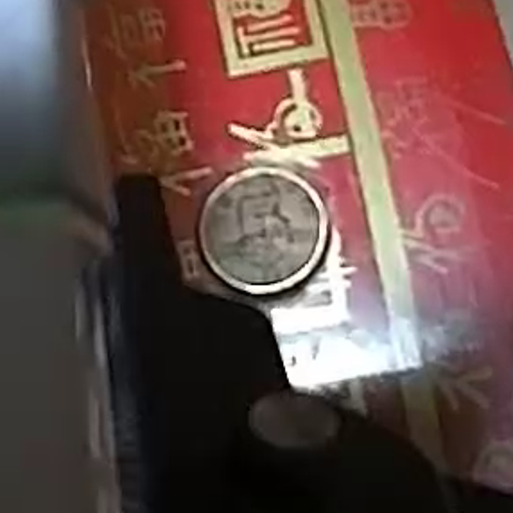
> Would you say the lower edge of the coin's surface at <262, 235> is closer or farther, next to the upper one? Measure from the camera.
Closer.
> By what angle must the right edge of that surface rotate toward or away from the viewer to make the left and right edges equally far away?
Turn it away from the viewer by 5 degrees.
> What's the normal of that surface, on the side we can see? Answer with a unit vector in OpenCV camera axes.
[-0.09, -0.15, -0.98]
